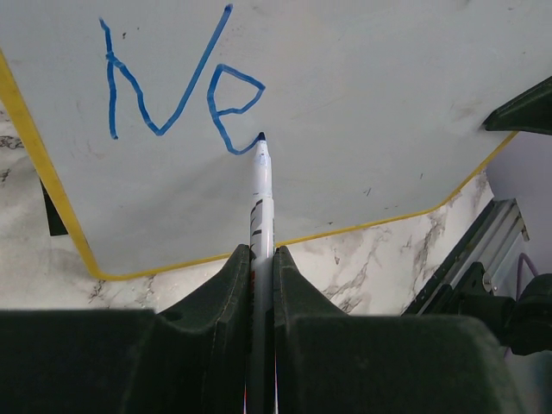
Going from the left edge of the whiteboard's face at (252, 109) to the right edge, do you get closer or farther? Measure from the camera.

farther

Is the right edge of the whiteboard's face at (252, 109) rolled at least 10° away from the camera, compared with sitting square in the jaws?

yes

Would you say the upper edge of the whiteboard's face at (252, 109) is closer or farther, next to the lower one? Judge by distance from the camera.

closer

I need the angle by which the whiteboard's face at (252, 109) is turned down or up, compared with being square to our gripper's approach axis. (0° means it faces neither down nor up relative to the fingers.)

down by 9°

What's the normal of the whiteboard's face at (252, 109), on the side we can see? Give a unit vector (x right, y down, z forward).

[0.34, 0.80, -0.49]

